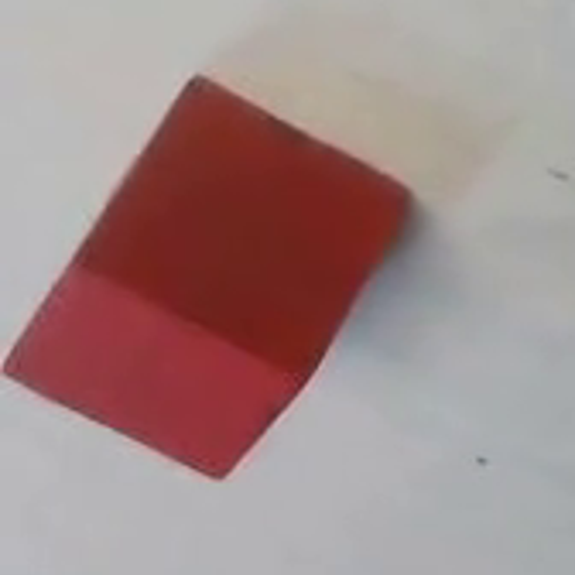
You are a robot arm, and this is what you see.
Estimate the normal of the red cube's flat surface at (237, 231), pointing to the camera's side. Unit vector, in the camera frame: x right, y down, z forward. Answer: (0.33, -0.43, -0.84)
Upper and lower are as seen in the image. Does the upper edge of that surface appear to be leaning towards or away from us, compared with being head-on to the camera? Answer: Away.
